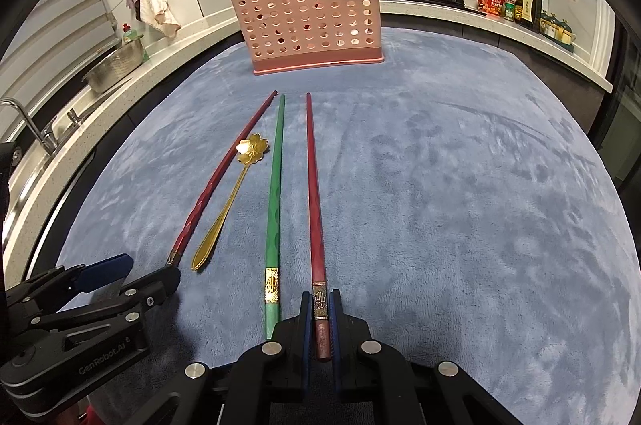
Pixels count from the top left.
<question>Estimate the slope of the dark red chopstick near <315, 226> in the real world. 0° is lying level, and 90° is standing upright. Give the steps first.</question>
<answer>Ends: lower <324, 361>; upper <308, 93>
Axis, upper to lower (right, down, forward): (0.06, 0.79, -0.61)
Up: (-0.15, -0.57, -0.80)
Result: 2 degrees.</answer>
